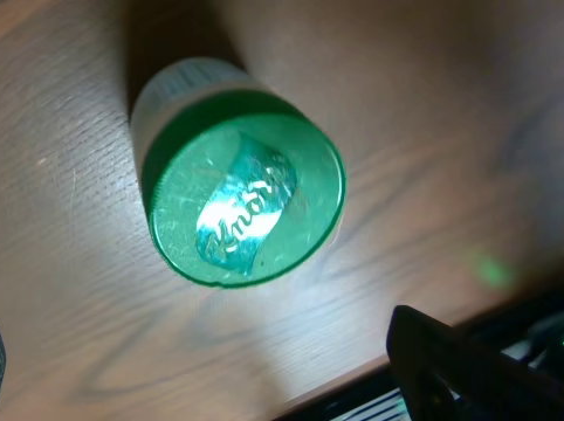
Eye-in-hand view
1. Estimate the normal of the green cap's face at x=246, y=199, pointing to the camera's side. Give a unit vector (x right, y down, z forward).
[0.38, 0.44, -0.82]
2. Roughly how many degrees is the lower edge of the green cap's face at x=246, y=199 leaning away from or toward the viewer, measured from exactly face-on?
away by 25 degrees
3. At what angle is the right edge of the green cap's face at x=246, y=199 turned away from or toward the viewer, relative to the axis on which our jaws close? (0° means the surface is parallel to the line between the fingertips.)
away by 10 degrees
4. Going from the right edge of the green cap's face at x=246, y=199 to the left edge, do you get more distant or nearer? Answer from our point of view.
nearer
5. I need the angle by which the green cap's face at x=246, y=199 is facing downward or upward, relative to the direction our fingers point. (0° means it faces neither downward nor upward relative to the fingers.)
down by 1 degree
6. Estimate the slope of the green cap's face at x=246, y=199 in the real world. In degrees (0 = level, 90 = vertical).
6 degrees
